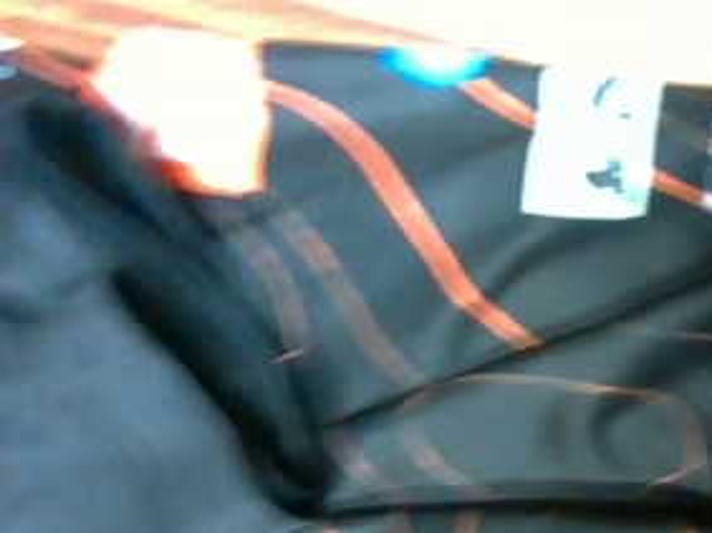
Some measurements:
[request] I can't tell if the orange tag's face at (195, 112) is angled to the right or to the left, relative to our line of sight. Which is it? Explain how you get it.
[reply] Normal (right, down, forward): (-0.41, 0.12, -0.90)
Result: left
